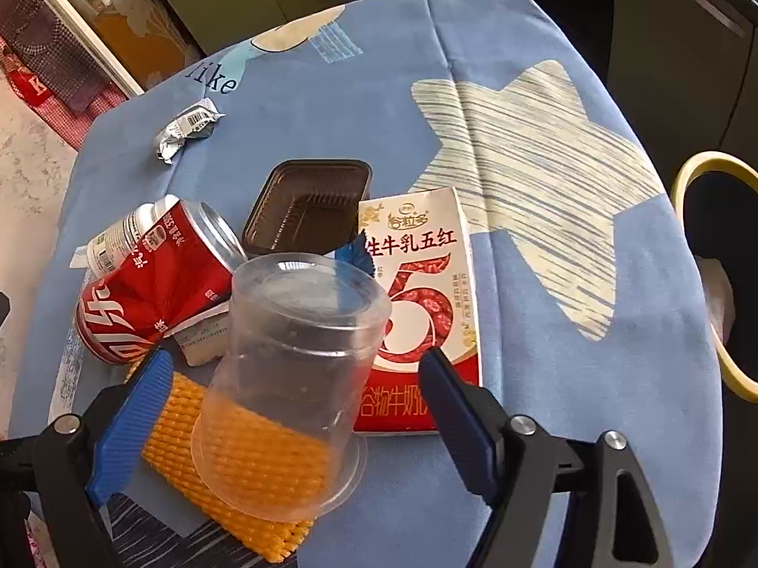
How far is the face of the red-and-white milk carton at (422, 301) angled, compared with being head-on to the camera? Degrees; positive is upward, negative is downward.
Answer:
22
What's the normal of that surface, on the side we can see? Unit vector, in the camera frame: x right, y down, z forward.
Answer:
x=-0.22, y=-0.42, z=-0.88
